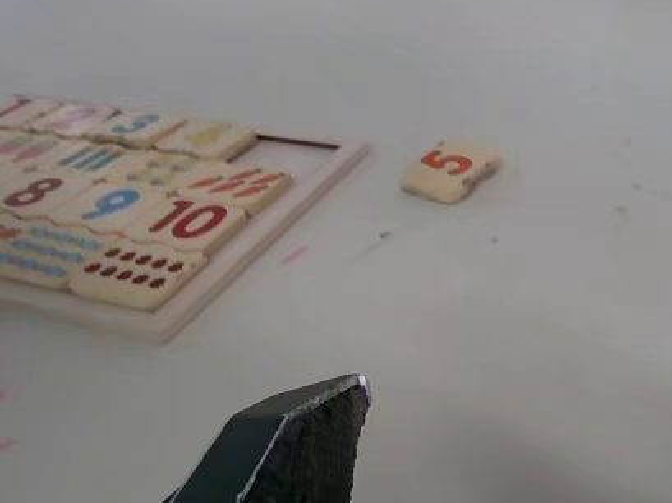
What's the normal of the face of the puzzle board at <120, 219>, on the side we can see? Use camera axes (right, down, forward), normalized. x=-0.22, y=-0.81, z=-0.55
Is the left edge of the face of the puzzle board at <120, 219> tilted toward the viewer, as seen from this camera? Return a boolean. False
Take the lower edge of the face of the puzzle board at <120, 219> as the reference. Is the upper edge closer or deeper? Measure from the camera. Deeper
